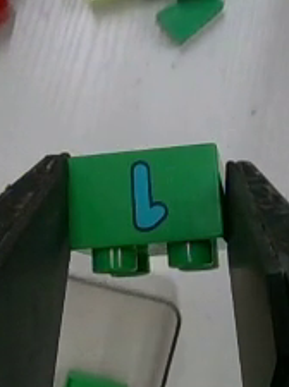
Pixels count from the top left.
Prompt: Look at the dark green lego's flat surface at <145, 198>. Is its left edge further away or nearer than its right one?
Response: further away

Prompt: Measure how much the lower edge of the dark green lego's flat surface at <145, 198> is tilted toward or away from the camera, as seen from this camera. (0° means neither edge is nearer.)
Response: 8° toward

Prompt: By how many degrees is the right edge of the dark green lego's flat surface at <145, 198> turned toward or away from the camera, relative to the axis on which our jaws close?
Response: 8° toward

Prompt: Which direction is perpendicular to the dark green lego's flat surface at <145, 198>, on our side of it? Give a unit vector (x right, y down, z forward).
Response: [-0.19, -0.15, -0.97]

